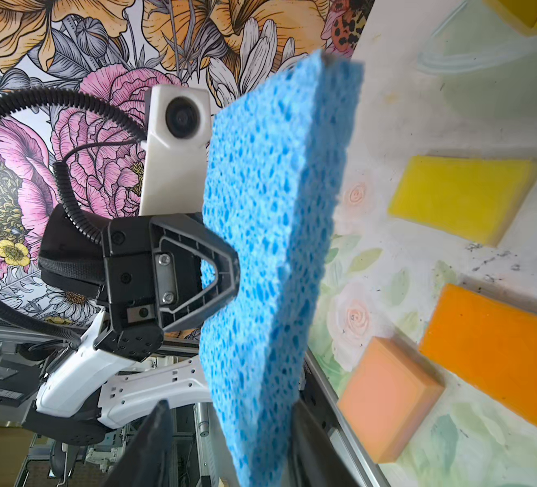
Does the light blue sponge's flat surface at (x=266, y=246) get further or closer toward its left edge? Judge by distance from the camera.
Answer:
further
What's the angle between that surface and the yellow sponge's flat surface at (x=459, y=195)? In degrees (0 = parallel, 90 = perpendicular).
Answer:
7 deg
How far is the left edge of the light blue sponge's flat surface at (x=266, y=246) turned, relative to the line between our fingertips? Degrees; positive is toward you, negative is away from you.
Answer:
-68
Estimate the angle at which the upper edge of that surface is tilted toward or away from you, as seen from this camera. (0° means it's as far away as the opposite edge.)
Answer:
6 deg away from me
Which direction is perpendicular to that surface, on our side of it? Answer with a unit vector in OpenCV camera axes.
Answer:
x=-0.85, y=-0.06, z=-0.52
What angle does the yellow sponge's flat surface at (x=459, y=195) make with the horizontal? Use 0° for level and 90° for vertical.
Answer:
3 deg
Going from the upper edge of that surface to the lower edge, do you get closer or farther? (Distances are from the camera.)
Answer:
closer
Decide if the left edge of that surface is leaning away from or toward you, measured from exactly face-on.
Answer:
away from me
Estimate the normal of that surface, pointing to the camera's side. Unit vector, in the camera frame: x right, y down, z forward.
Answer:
x=-0.86, y=-0.17, z=-0.47
